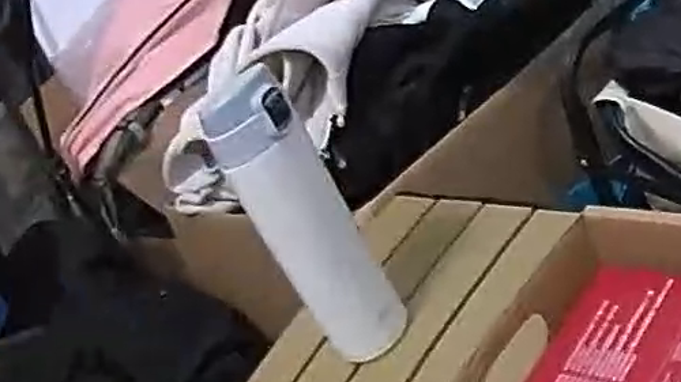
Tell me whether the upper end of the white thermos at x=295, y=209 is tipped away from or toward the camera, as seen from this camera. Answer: toward
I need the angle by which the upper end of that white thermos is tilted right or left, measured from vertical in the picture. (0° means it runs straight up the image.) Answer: 30 degrees left
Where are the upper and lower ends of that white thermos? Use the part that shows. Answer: x=216, y=61 and x=384, y=353
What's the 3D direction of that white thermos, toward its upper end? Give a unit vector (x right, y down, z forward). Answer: (-0.46, -0.77, -0.44)
